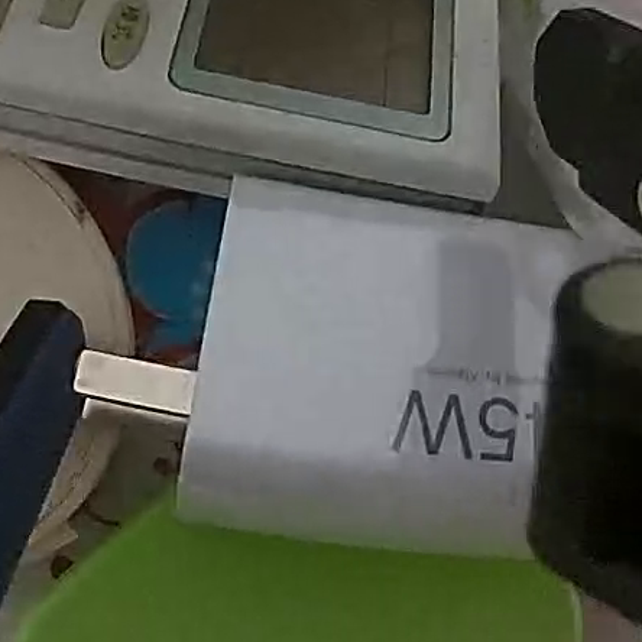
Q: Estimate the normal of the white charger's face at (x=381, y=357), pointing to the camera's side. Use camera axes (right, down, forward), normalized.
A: x=0.10, y=-0.35, z=-0.93
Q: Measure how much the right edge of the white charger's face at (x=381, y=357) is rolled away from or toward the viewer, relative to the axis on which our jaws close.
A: 6° away
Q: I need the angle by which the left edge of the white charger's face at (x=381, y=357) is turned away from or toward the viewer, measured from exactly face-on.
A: 10° toward
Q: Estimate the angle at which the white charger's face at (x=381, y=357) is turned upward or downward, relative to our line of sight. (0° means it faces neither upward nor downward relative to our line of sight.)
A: 19° up
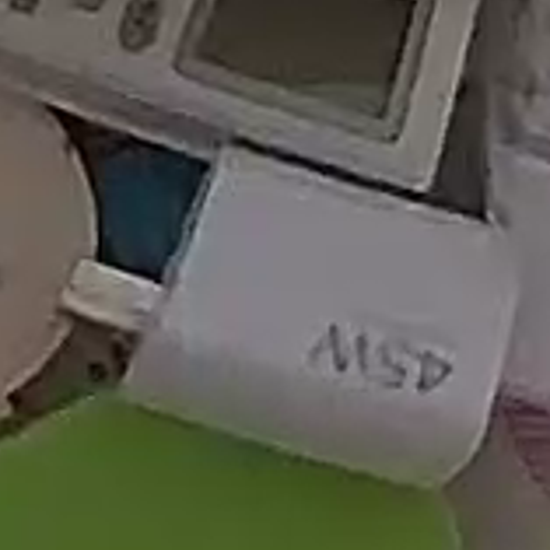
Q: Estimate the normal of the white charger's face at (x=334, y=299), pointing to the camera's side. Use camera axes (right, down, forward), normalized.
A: x=0.22, y=-0.34, z=-0.92
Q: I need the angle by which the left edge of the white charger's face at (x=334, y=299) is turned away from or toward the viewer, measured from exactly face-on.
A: 15° toward
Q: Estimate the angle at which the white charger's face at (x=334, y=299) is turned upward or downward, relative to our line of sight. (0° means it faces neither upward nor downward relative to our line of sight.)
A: 20° up
